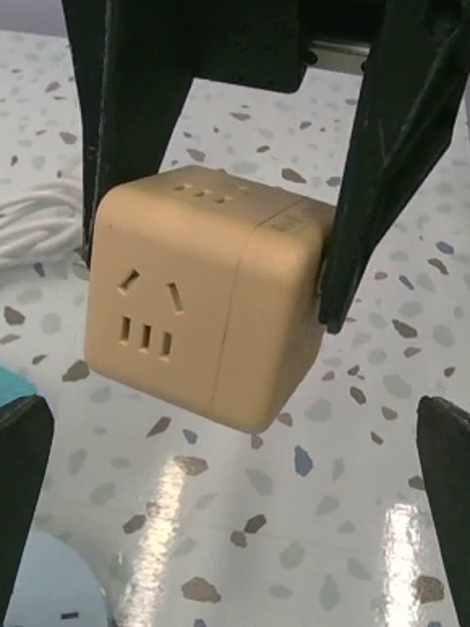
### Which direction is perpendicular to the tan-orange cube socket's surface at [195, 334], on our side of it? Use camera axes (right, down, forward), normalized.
[-0.39, 0.36, -0.85]

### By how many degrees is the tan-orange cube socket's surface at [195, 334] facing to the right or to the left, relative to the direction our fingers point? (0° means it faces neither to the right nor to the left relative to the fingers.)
23 degrees left

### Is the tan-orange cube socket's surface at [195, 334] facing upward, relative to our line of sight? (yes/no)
no

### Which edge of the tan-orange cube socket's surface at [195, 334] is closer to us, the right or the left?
right

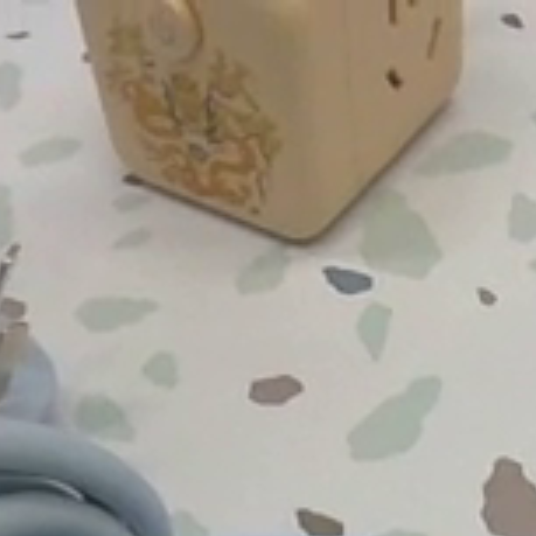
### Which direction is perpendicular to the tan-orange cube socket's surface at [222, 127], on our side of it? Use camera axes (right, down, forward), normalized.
[-0.58, 0.60, -0.55]

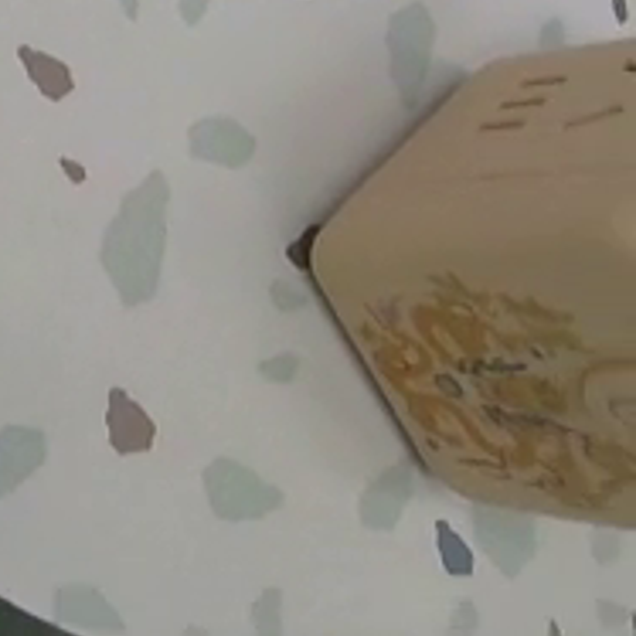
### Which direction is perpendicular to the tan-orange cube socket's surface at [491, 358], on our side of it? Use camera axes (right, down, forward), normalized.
[-0.53, 0.61, -0.59]

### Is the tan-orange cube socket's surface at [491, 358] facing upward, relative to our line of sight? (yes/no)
no

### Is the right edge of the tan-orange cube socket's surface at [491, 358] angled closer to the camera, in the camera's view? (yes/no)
yes

